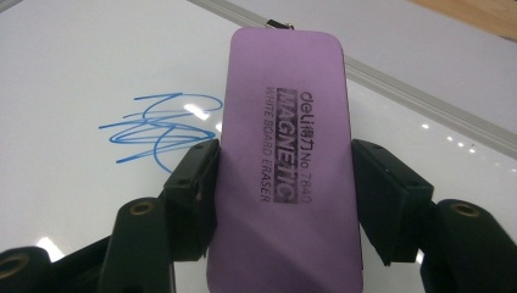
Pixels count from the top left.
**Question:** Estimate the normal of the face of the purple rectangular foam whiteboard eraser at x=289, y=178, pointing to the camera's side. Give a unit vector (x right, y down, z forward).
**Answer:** [-0.01, -0.30, -0.95]

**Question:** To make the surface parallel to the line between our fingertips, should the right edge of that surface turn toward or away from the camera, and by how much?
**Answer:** turn it 1 degree away from the camera

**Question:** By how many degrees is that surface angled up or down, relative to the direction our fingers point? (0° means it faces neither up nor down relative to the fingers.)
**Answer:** 35 degrees up

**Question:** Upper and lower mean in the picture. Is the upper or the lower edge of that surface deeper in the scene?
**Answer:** the upper edge

